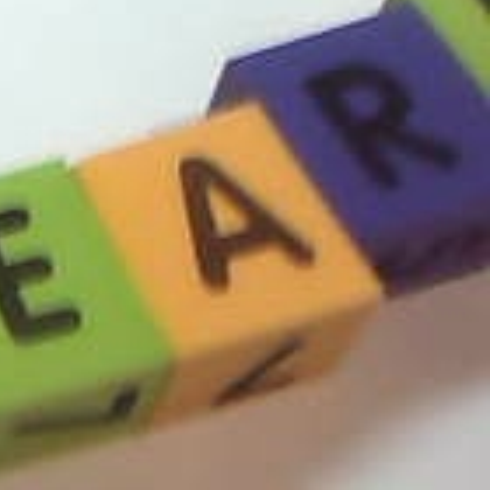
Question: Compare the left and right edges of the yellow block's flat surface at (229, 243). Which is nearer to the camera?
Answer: left

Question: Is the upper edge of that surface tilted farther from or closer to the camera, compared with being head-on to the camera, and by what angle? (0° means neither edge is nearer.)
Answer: 25° farther

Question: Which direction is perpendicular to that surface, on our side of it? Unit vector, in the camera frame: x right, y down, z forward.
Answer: x=0.22, y=-0.41, z=-0.88

